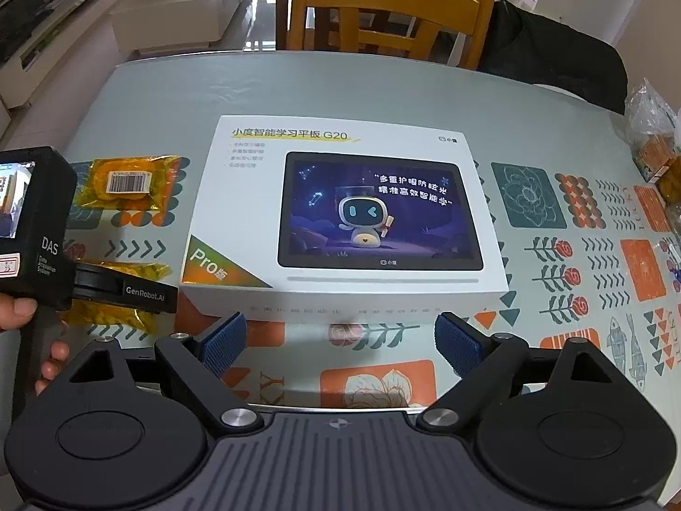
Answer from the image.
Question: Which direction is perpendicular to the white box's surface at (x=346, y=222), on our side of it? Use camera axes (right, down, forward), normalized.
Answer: (0.12, -0.44, -0.89)

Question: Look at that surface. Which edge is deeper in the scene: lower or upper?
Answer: The upper edge

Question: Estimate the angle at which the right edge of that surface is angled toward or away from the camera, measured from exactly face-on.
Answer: 9° away from the camera

